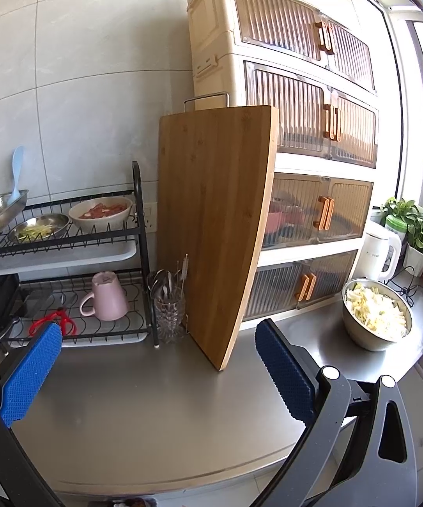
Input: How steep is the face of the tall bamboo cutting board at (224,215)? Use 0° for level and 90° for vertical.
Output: 85°
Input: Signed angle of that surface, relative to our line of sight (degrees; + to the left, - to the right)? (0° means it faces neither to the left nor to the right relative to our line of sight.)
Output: 52
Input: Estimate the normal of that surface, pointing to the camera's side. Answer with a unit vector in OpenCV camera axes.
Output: x=-0.82, y=0.15, z=-0.56
